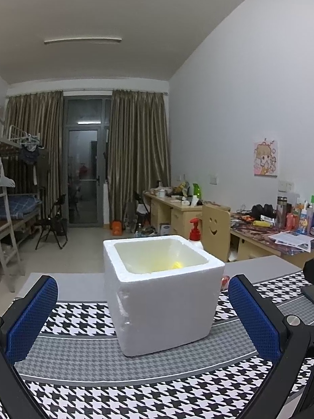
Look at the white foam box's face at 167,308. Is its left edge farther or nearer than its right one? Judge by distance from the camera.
nearer
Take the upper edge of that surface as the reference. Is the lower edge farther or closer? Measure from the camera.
farther
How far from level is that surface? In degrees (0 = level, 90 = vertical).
90 degrees
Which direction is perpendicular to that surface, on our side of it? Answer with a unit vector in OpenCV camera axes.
[0.37, 0.16, -0.92]
